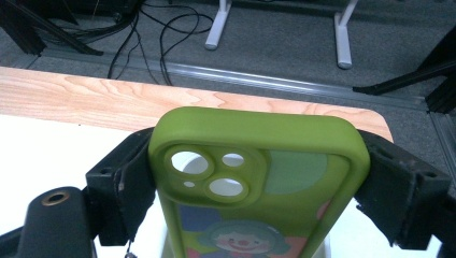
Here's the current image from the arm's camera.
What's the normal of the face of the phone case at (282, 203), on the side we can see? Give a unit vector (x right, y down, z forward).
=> (-0.05, 0.60, -0.80)
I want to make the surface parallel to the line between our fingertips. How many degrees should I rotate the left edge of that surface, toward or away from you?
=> Turn it toward me by 3 degrees
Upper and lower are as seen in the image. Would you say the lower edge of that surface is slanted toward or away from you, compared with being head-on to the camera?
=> Away from me
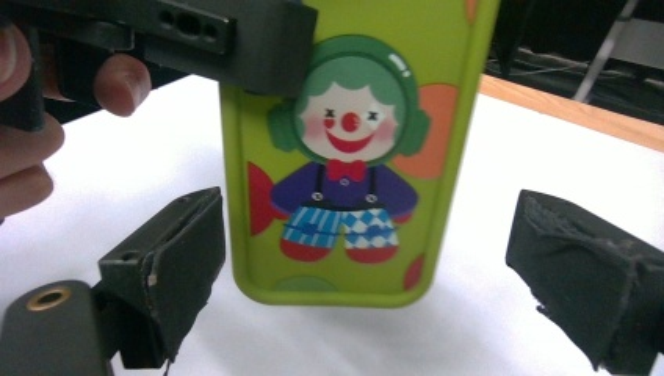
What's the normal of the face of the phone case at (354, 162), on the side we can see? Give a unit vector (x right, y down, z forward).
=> (0.02, 0.42, -0.91)
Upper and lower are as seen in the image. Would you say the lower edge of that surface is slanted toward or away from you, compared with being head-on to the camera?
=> Away from me
